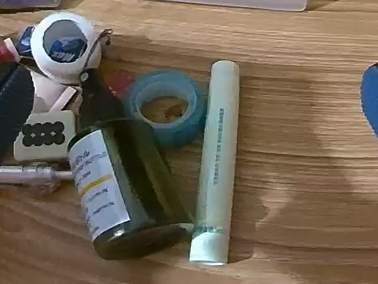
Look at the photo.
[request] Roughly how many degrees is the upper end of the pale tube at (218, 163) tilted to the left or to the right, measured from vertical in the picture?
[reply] To the right by 6 degrees
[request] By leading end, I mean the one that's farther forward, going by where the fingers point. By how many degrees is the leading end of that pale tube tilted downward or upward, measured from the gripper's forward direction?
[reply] Upward by 23 degrees
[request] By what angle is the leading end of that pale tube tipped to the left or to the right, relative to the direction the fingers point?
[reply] To the right by 7 degrees
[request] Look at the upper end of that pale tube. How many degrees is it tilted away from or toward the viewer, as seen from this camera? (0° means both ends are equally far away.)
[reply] Away from the viewer by 24 degrees
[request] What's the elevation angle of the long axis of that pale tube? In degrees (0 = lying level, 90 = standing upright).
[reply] 1 degree
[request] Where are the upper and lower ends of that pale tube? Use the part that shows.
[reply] (227, 60) and (207, 264)
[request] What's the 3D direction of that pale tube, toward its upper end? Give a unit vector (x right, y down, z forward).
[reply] x=0.12, y=-0.90, z=0.42
